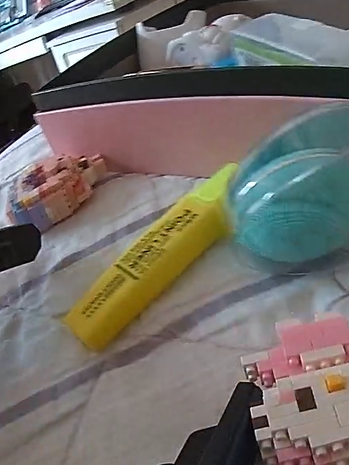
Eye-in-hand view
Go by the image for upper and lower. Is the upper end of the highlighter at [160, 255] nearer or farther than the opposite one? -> farther
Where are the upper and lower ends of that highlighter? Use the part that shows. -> [244, 174] and [82, 342]
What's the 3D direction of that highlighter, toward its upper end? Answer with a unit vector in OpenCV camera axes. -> (0.68, -0.66, 0.33)
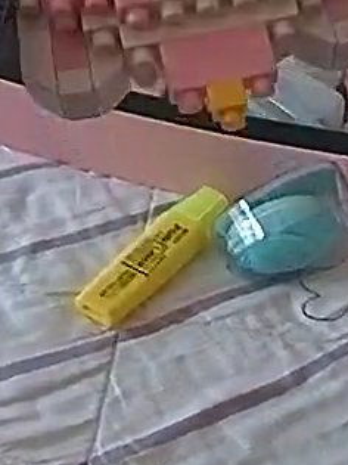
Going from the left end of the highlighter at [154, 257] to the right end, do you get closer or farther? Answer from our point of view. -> farther
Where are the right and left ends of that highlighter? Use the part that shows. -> [218, 192] and [89, 320]
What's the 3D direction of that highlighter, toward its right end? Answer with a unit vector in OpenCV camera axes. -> (0.54, -0.59, 0.60)
